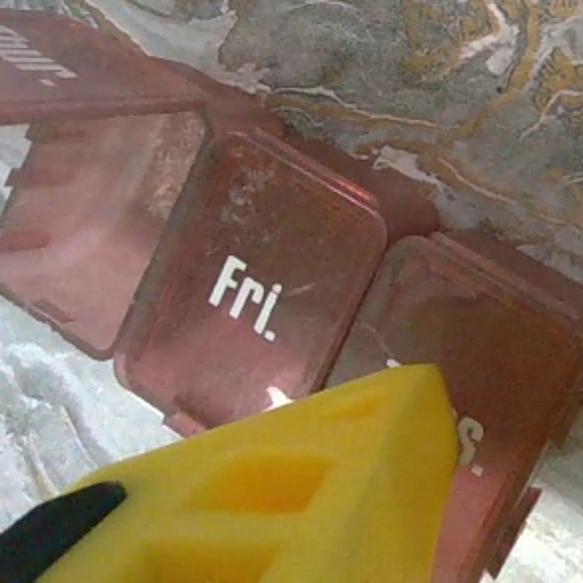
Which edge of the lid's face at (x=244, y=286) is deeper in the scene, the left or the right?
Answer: Left.
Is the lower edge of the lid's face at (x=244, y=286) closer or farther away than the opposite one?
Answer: Farther away.
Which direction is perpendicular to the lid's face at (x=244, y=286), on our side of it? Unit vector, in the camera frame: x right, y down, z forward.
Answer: (-0.50, 0.16, -0.85)
